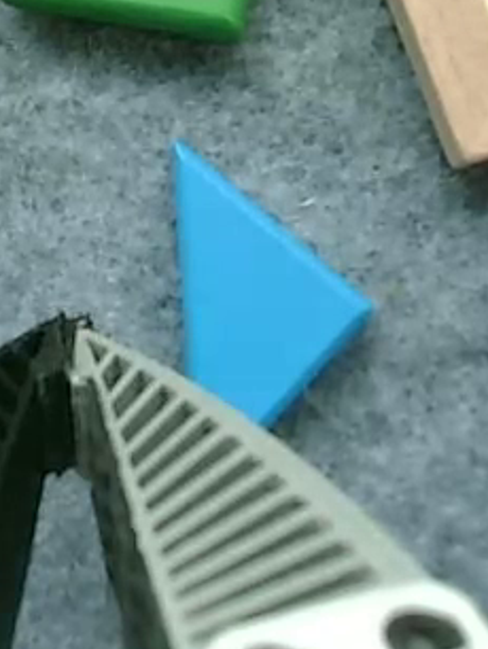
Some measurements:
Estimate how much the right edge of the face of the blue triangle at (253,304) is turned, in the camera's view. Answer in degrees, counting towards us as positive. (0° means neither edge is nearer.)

2

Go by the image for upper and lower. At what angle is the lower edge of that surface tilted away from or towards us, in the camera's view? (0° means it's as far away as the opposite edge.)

0 degrees

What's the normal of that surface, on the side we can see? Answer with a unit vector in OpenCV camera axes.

(-0.05, 0.02, -1.00)

